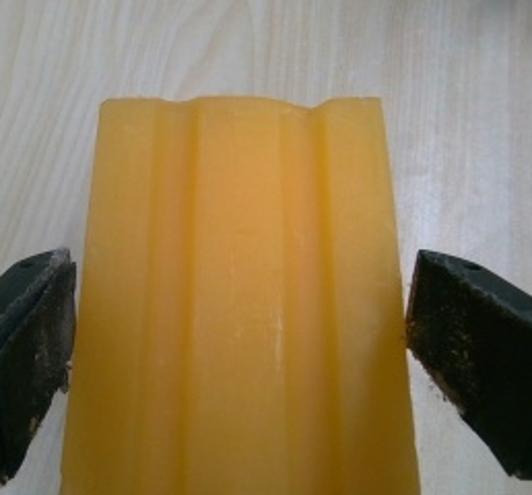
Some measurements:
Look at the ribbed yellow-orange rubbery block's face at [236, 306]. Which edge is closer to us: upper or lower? lower
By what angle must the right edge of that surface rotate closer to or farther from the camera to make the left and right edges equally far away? turn it 2° closer to the camera
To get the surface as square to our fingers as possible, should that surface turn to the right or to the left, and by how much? turn it 3° right
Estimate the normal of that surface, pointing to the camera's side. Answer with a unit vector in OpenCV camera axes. [0.09, -0.28, -0.96]
